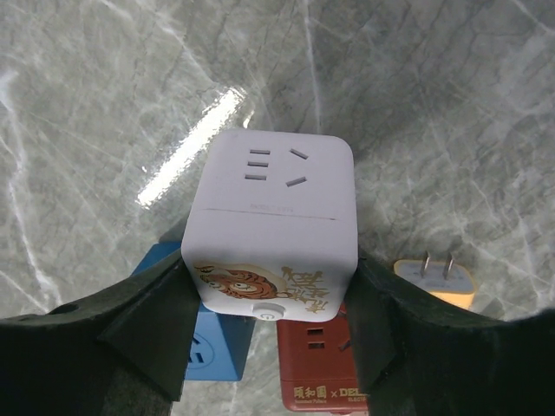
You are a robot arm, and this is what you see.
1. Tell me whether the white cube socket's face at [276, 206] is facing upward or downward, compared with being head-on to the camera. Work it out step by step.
Normal (right, down, forward): (0.01, -0.54, -0.84)
Result: Upward
